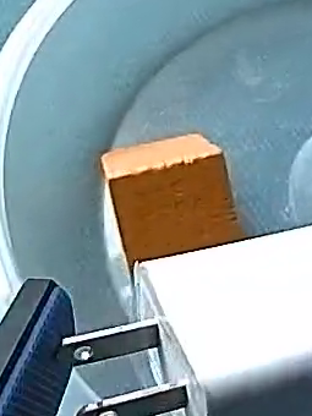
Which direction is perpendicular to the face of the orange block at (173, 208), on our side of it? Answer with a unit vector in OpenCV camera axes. x=0.08, y=0.15, z=-0.99
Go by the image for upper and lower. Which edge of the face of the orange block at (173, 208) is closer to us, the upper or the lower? the upper edge
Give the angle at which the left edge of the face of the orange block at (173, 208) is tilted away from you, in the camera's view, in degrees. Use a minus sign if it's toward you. -6
